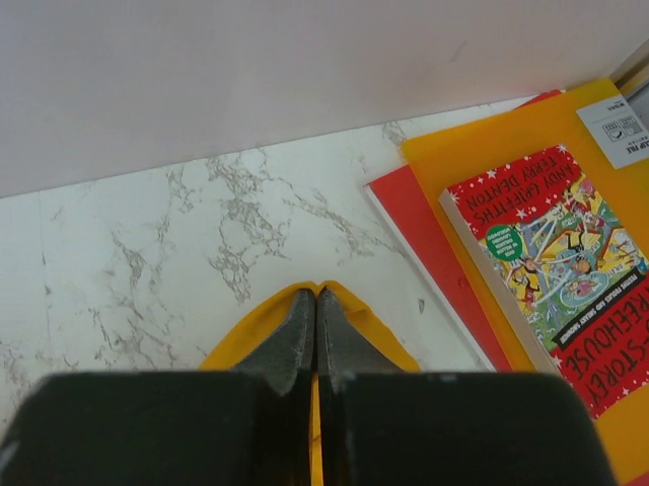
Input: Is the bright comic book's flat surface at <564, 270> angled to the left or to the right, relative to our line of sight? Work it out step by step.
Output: Normal (right, down, forward): [0.11, -0.33, -0.94]
Result: to the right
